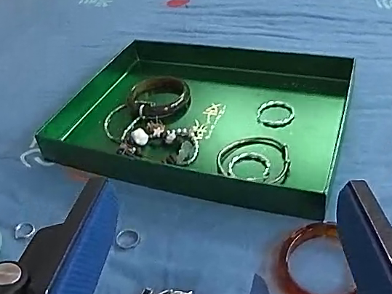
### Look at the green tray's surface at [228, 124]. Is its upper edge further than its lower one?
Yep

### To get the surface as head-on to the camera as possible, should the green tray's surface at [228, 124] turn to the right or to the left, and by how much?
Turn it to the right by 8°

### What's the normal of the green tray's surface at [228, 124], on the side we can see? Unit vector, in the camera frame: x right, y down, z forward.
x=-0.13, y=-0.76, z=-0.64

